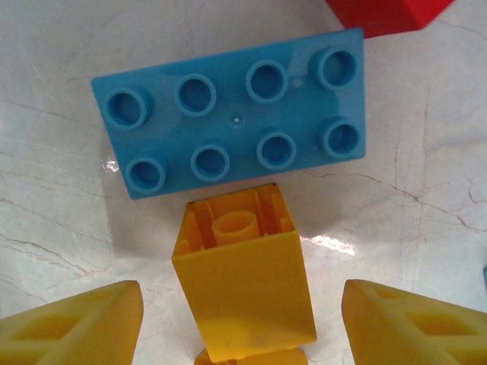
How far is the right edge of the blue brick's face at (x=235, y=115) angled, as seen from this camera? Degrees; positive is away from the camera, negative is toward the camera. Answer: 3
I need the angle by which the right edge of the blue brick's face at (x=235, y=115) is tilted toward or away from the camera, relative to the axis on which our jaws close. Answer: 4 deg away from the camera
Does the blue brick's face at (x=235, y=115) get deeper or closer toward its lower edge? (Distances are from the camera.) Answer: deeper
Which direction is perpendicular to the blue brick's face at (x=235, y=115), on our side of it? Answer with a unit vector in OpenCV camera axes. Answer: x=0.08, y=0.37, z=-0.93
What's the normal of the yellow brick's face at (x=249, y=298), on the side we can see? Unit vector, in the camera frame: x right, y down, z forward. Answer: x=0.08, y=0.37, z=-0.93
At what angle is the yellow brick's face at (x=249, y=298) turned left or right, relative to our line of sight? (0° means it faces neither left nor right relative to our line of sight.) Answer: 7 deg right
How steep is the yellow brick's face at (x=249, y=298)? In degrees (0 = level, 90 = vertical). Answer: 1 deg
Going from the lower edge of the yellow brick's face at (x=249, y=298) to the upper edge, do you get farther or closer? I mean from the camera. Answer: closer
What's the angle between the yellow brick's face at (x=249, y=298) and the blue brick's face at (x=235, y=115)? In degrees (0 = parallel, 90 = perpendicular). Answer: 0 deg
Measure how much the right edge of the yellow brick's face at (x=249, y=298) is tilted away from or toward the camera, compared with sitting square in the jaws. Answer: 4 deg away from the camera
